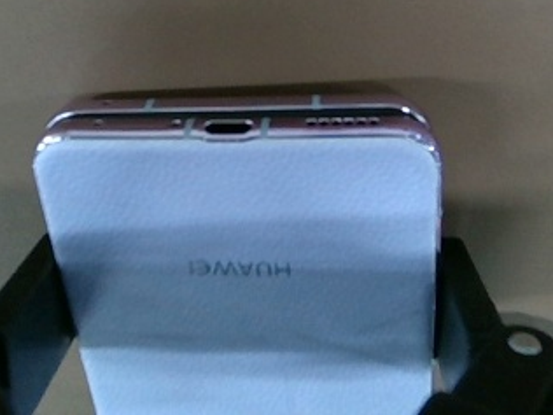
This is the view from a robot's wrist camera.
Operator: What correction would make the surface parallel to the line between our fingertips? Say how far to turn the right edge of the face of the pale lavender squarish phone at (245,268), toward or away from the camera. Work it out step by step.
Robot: Normal (right, down, forward): [-0.07, 0.61, -0.79]
Line between the fingertips: [1.00, -0.01, -0.04]
Result: Turn it 3 degrees away from the camera
